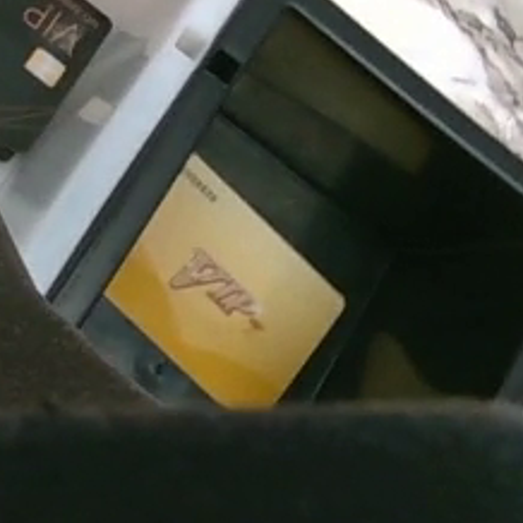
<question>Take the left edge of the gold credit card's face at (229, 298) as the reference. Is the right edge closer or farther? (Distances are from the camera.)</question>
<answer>farther</answer>
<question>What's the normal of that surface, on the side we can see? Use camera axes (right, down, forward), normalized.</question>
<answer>(0.46, -0.05, -0.89)</answer>
